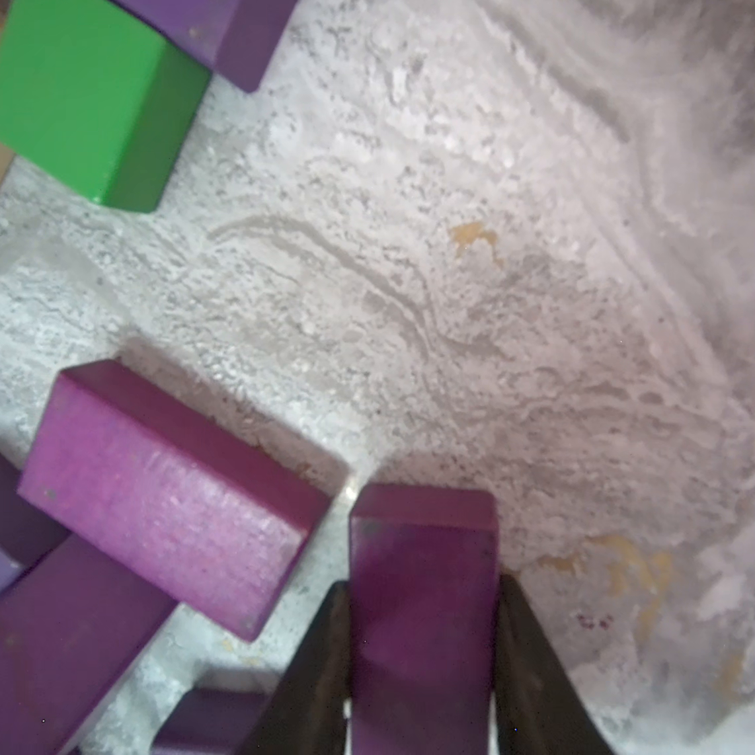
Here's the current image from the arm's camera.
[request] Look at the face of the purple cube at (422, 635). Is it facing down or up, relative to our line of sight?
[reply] down
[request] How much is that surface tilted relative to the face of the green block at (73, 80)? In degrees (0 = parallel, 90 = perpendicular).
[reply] 1°
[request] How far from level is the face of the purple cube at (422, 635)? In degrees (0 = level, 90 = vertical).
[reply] 3°
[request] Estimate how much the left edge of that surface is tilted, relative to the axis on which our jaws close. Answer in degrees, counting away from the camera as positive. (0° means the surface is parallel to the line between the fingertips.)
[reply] 5
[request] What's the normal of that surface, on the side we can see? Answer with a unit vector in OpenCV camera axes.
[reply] (-0.18, 0.18, -0.97)
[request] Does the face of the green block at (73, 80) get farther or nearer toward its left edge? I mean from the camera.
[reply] farther
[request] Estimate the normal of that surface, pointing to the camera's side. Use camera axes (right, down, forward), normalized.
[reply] (-0.19, 0.20, -0.96)
